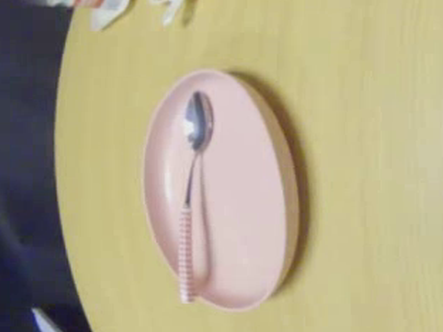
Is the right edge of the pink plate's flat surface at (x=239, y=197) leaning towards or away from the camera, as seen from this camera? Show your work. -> Normal (right, down, forward): (-0.78, 0.06, -0.62)
Result: towards the camera
